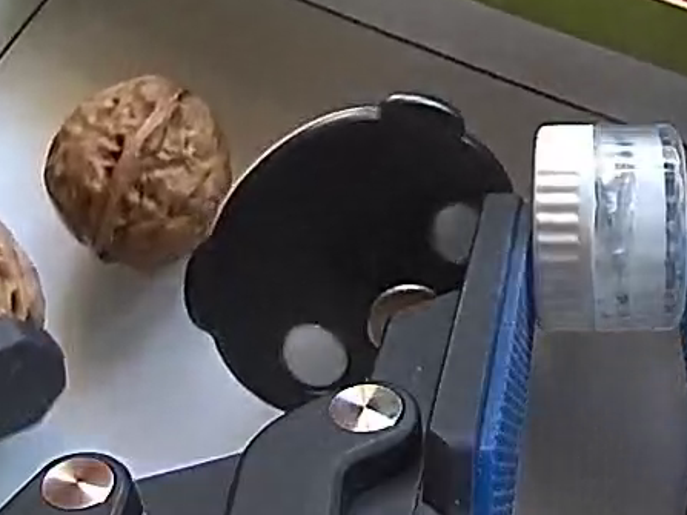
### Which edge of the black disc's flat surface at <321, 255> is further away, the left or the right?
right

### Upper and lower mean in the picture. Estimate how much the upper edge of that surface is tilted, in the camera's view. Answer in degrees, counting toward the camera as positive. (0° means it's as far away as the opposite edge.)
21

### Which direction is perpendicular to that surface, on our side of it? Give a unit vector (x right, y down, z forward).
x=0.20, y=0.35, z=-0.92

